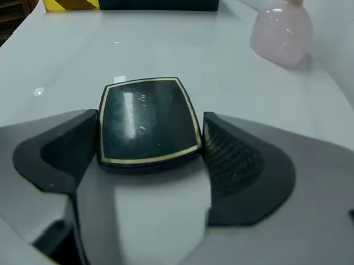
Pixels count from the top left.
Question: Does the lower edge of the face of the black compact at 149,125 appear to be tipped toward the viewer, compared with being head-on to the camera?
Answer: yes

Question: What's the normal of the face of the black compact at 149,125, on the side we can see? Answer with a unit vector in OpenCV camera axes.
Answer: x=0.10, y=-0.39, z=-0.92

